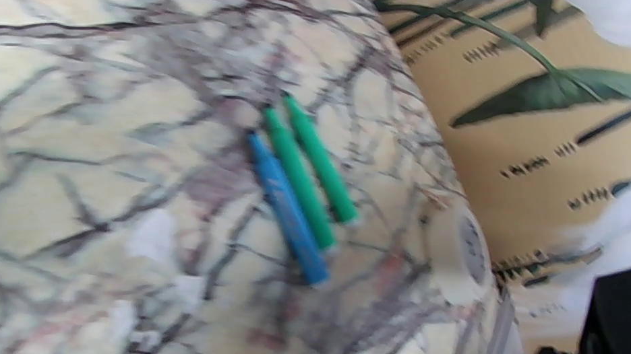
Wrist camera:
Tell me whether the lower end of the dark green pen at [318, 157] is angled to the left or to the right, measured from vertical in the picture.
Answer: right
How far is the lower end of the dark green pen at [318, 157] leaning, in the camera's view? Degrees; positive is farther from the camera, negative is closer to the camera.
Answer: 0
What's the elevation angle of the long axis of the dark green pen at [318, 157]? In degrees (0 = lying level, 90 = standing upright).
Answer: 1°
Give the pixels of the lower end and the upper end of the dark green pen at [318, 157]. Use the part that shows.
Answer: [352, 223] and [284, 92]
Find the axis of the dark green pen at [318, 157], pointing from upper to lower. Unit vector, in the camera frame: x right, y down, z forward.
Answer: (0.45, 0.89, 0.04)
